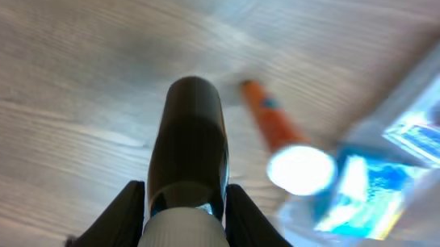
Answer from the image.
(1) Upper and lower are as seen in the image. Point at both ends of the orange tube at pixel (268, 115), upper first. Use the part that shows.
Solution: (246, 80) and (290, 151)
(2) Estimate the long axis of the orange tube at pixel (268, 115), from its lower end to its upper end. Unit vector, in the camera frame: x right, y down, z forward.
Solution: x=-0.10, y=-0.47, z=0.88
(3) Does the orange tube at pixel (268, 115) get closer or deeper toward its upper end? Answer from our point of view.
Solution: Deeper
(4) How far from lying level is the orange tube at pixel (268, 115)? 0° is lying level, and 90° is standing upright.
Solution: 90°
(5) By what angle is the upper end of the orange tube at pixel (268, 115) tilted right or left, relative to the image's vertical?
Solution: 32° left
